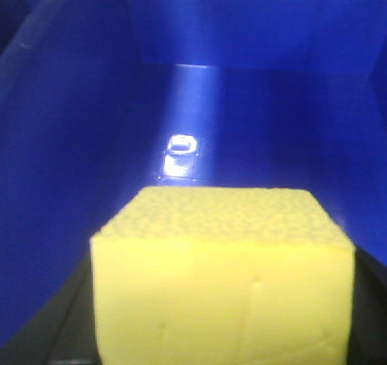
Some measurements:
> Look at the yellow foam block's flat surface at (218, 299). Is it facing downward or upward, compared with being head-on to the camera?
Down.
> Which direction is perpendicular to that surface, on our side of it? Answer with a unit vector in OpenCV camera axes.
(-0.04, 0.13, -0.99)
